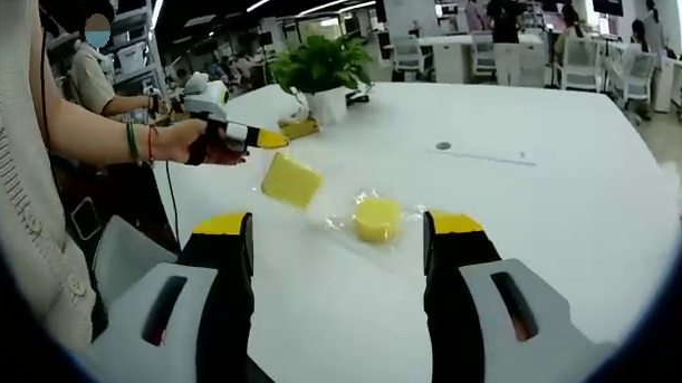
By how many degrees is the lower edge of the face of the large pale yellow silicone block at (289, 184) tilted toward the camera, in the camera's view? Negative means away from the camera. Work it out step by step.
Normal (right, down, forward): (0.18, 0.07, -0.98)
Result: -3
